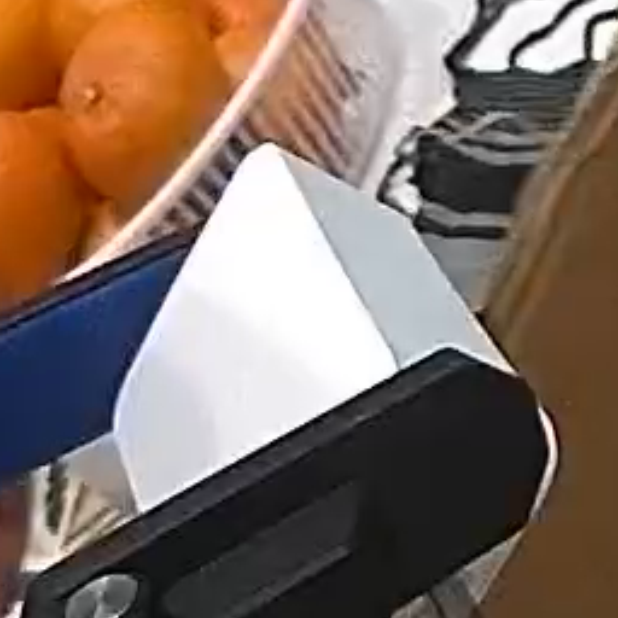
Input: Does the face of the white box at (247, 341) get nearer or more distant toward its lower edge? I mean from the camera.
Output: Nearer
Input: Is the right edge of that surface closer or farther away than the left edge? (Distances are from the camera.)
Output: Closer
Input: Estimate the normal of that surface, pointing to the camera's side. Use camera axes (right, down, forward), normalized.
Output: [-0.81, -0.29, -0.50]
